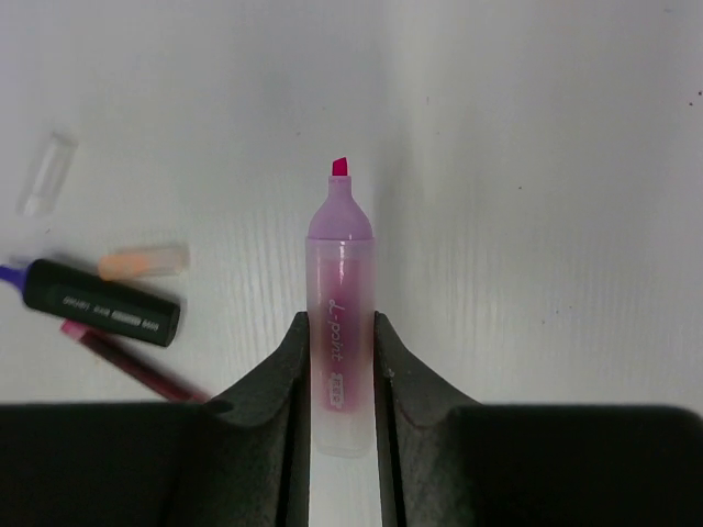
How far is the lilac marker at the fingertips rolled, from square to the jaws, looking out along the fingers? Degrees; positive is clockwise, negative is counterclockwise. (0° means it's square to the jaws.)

0

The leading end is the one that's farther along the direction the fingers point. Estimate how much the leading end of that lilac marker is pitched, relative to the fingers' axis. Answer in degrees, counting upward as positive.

48

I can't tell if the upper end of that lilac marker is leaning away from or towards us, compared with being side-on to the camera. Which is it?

towards

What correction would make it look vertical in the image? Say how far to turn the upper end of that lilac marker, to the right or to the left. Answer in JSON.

{"turn": "none", "degrees": 0}

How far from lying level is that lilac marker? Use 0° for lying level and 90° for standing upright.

1 degree

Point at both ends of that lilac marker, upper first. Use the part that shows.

x=339, y=158 and x=342, y=456

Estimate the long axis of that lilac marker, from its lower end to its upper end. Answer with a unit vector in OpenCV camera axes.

x=0.00, y=-0.99, z=-0.13

